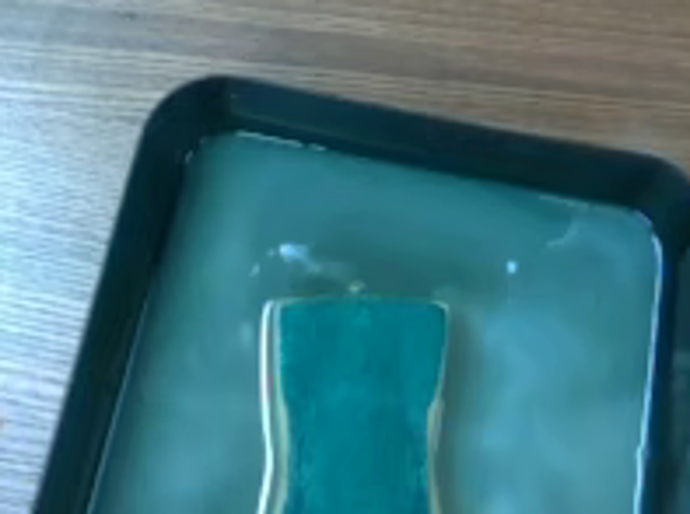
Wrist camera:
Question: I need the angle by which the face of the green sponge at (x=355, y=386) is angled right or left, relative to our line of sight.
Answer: Left by 1 degree

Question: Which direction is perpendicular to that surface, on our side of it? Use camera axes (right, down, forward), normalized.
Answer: x=-0.02, y=-0.14, z=-0.99

